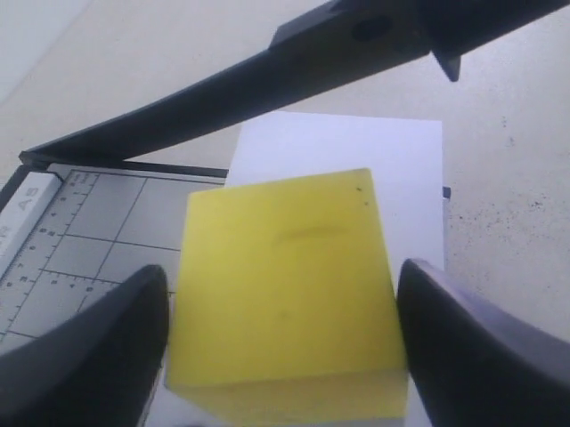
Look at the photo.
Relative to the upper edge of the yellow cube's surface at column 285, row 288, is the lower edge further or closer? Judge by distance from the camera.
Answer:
Closer.
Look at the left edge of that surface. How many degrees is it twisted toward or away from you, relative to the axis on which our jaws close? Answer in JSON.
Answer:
{"direction": "away", "degrees": 10}
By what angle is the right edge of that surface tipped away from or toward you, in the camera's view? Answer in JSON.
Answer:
{"direction": "toward", "degrees": 10}
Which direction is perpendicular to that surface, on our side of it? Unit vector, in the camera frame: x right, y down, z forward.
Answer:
x=-0.16, y=-0.61, z=-0.78
